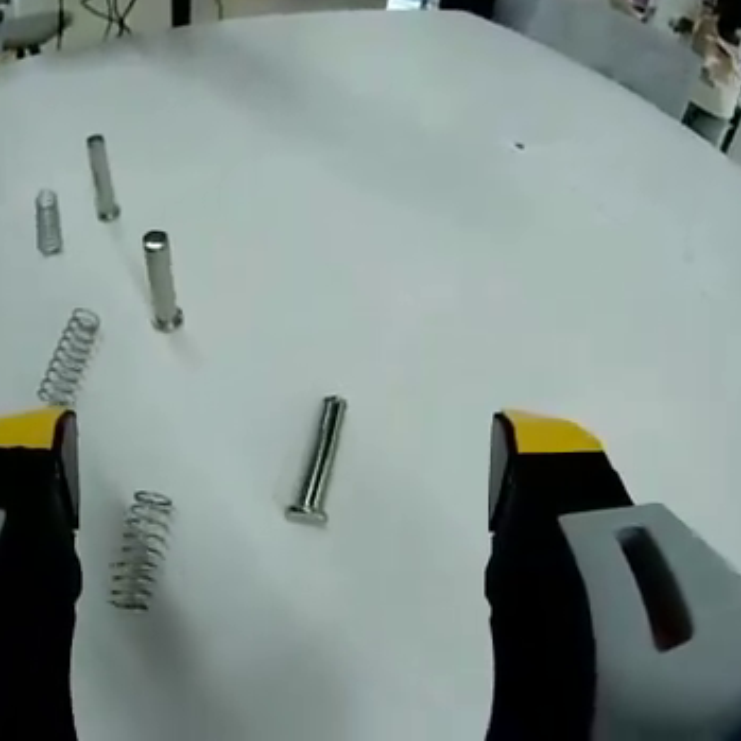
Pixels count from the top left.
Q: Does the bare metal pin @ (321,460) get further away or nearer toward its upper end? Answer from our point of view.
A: further away
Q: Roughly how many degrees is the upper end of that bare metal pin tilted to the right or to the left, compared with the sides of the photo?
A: right by 15°
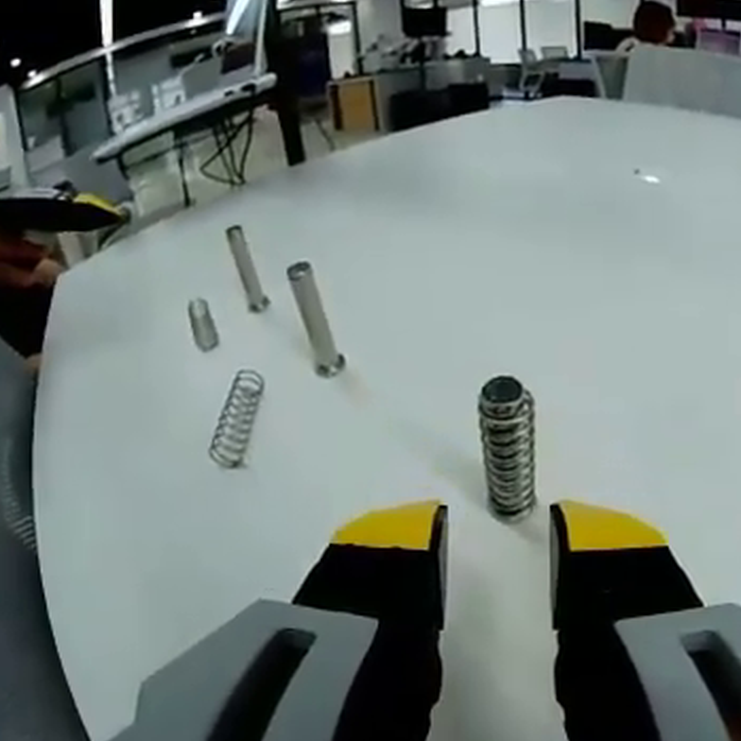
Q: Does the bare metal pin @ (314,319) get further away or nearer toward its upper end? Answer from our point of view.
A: nearer
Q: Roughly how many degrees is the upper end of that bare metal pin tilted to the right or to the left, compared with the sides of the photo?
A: left by 19°
